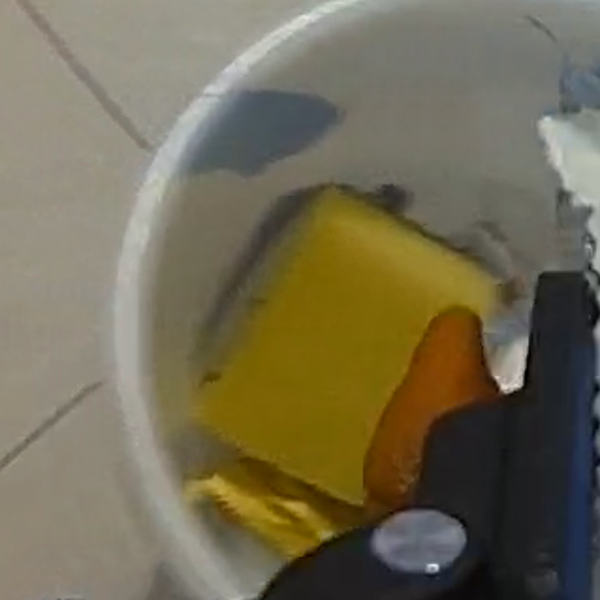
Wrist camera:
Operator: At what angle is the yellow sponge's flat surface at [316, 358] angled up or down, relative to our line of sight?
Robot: 23 degrees down
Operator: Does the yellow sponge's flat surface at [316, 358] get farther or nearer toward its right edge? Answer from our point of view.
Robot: nearer
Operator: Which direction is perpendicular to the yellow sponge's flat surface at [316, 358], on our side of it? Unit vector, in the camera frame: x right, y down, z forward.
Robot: x=-0.17, y=0.33, z=-0.93
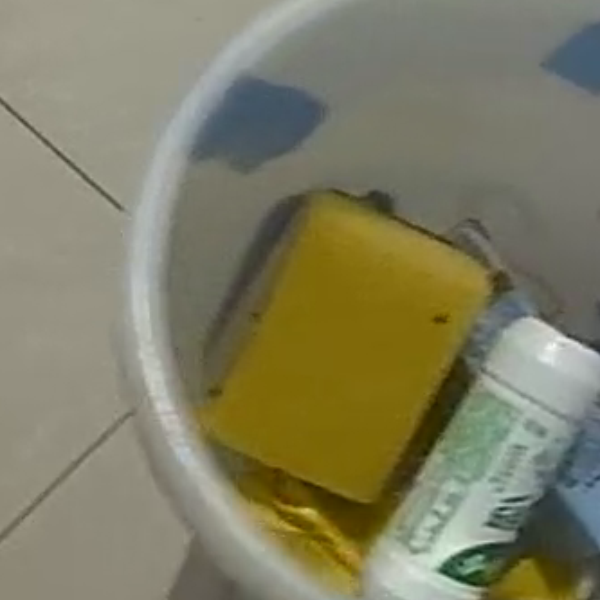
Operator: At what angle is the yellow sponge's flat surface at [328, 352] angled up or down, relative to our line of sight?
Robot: 18 degrees down
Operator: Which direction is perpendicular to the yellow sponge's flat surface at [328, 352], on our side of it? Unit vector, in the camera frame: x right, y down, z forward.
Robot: x=-0.14, y=0.27, z=-0.95
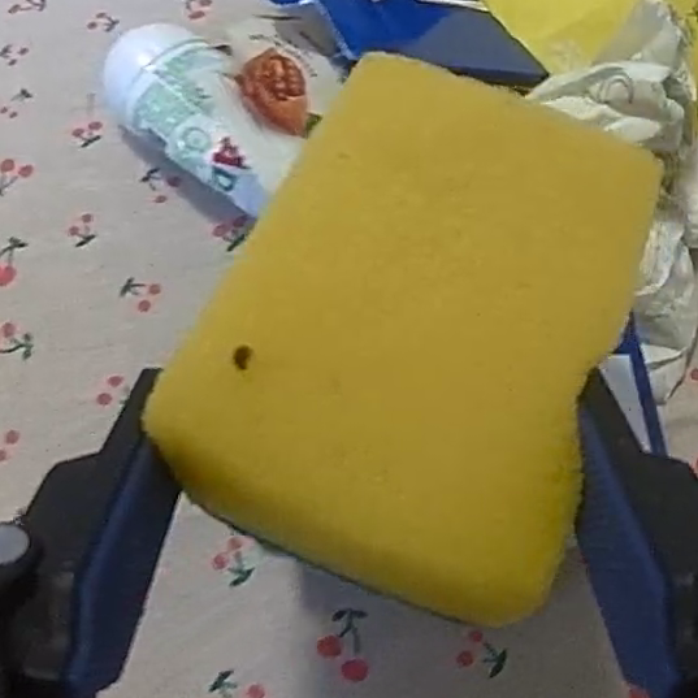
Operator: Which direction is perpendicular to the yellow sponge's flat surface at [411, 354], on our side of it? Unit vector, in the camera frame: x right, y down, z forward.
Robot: x=0.04, y=-0.41, z=-0.91
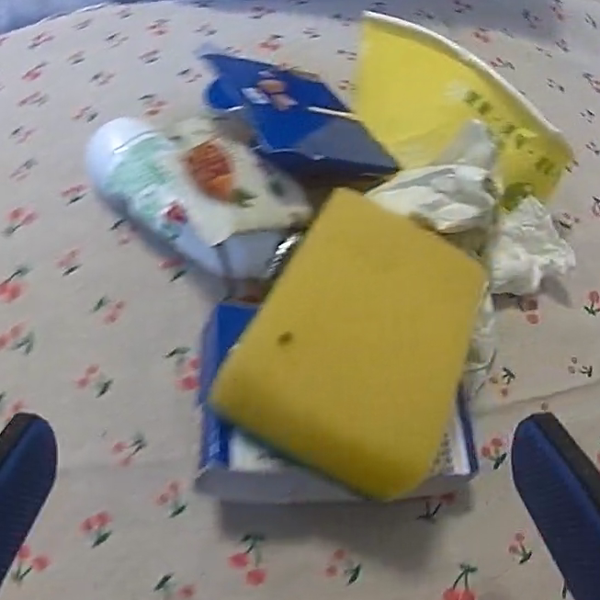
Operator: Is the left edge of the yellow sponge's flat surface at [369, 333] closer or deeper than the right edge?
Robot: closer
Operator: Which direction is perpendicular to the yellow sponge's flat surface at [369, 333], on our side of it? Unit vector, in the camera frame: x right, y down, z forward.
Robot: x=0.35, y=-0.56, z=-0.75
